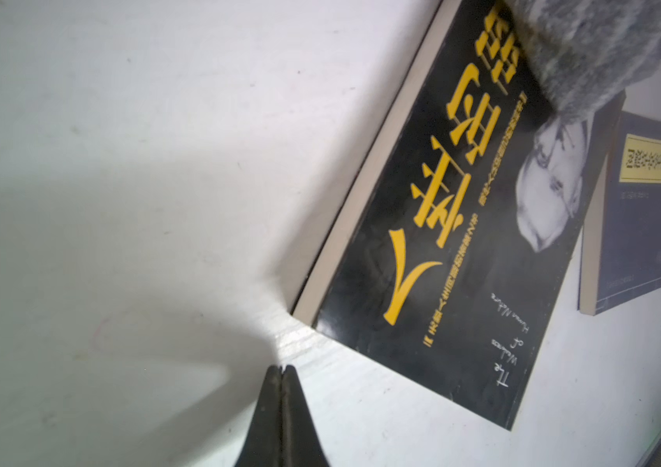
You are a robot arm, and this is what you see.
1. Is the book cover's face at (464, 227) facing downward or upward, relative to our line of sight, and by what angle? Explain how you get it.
Normal (right, down, forward): x=0.55, y=0.06, z=-0.83
Result: 5 deg downward.
